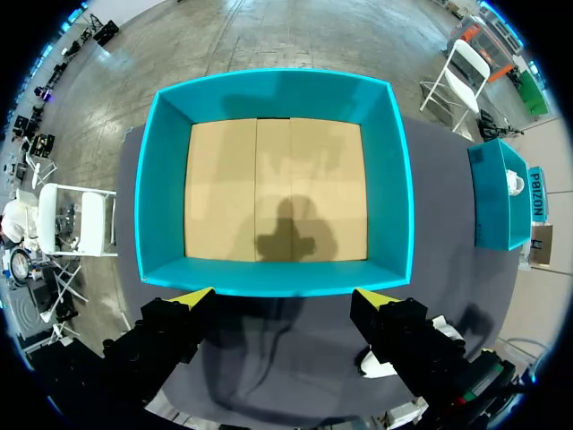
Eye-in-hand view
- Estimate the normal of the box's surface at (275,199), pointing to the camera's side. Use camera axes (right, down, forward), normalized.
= x=0.01, y=-0.02, z=-1.00
